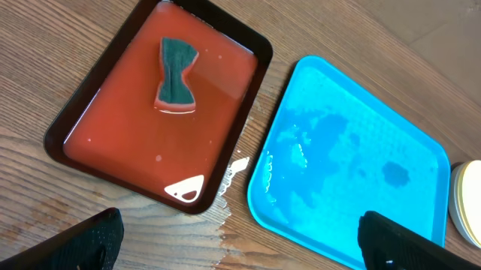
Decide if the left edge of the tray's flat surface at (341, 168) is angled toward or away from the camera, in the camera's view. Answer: Toward the camera
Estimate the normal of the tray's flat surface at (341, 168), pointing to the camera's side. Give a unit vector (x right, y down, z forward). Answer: (0.37, -0.19, -0.91)
